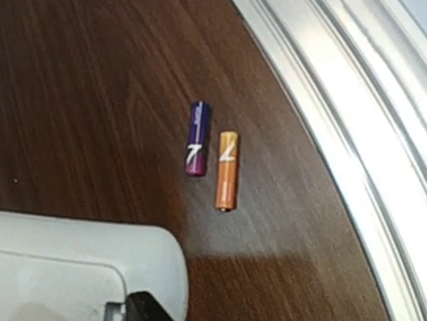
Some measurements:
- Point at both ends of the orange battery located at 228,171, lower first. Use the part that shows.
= 225,211 and 229,132
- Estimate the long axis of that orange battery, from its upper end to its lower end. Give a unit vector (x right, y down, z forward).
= (-0.04, 0.98, -0.18)
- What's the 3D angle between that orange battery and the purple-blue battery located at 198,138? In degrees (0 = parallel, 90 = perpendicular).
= 3°
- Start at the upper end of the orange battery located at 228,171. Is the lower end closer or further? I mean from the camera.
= Closer
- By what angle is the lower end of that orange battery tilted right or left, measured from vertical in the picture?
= Left by 3°
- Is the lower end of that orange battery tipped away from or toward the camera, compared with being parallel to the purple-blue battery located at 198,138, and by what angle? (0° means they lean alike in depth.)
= Away by 1°
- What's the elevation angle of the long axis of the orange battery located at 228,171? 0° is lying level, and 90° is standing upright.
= 1°
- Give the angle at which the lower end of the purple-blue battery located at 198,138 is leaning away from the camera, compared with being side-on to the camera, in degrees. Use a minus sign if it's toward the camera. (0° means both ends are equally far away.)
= -13
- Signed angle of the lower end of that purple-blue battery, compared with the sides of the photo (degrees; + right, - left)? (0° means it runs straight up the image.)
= -6
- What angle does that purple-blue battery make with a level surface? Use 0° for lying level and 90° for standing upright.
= 1°
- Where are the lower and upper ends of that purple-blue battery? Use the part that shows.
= 194,176 and 201,101
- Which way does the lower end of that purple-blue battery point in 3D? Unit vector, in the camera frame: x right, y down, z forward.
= (-0.09, 0.98, -0.19)
